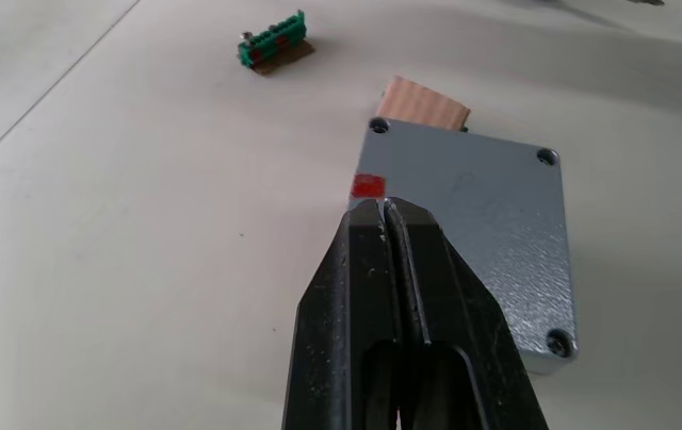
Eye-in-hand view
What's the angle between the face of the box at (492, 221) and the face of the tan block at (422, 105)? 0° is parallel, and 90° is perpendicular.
45 deg

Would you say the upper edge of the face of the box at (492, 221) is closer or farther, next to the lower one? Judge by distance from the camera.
farther

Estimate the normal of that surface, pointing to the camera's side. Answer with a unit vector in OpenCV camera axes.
x=0.05, y=-0.49, z=-0.87

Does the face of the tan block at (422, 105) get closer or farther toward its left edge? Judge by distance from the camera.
farther

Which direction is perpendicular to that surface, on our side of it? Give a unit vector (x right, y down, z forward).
x=-0.36, y=0.14, z=-0.92

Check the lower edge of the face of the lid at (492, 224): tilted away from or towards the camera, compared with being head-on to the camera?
towards

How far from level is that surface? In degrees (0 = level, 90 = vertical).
2 deg

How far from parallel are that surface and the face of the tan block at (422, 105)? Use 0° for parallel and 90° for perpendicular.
45 deg

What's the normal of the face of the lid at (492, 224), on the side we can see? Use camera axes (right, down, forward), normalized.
x=0.05, y=-0.49, z=-0.87

